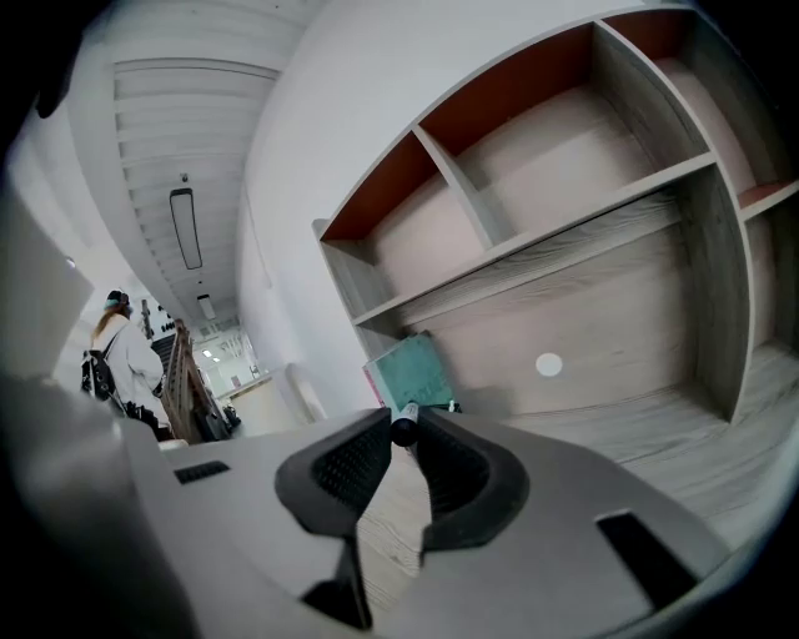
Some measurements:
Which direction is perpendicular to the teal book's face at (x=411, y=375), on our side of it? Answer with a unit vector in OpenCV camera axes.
[0.64, -0.27, -0.72]
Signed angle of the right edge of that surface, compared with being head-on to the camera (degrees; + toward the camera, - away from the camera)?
-44
